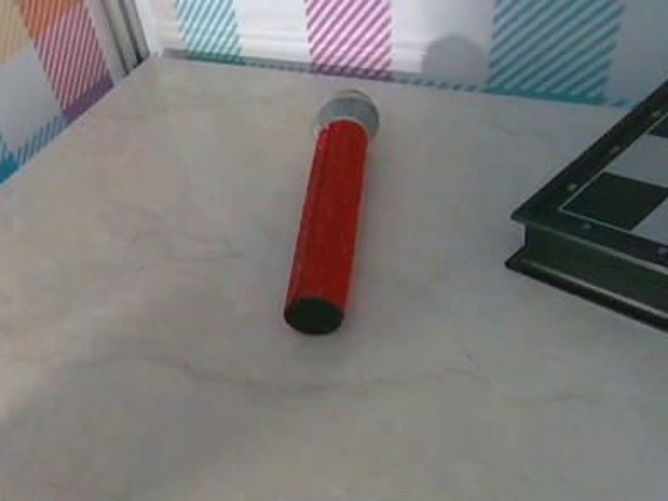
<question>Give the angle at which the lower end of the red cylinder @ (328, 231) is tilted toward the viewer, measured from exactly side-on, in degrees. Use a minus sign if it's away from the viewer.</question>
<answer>48</answer>
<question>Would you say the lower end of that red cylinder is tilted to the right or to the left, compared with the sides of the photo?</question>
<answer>To the left</answer>
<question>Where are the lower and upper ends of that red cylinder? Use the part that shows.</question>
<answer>(311, 333) and (346, 119)</answer>
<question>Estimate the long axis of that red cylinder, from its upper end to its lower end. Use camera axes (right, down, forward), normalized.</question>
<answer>(-0.08, 0.69, -0.71)</answer>
